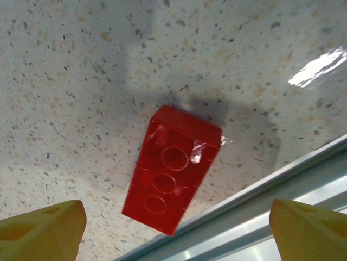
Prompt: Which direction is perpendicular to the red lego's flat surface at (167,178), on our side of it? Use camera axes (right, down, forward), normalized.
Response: [-0.26, 0.41, -0.88]

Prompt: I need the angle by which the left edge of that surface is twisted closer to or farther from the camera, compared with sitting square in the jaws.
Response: 14° farther

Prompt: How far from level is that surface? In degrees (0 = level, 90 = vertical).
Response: 0°

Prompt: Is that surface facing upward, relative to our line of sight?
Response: No

